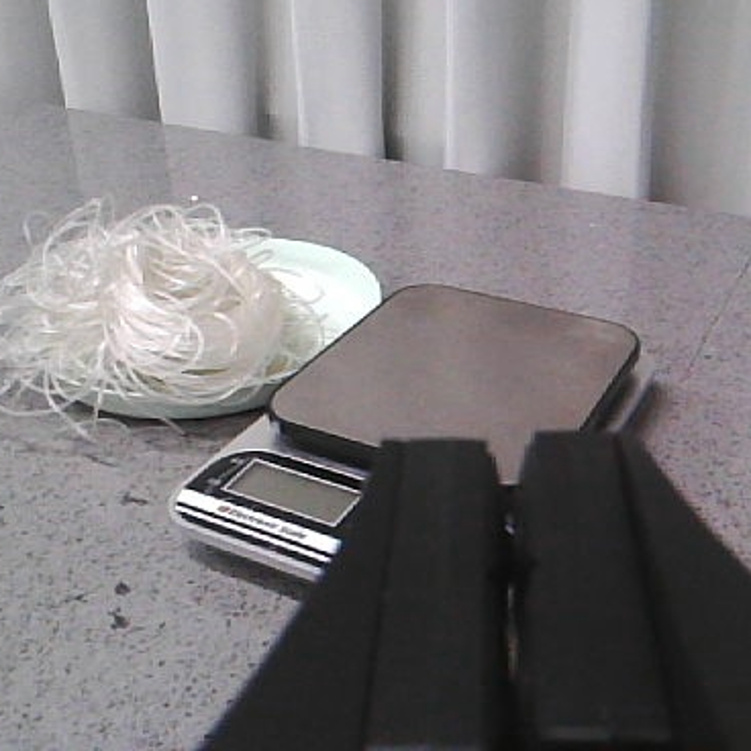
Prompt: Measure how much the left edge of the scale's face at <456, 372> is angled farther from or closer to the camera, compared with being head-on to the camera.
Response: farther by 2°

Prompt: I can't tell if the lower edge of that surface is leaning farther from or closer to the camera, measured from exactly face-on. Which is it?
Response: closer

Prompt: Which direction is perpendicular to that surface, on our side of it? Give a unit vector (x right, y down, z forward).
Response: [-0.06, -0.84, -0.54]

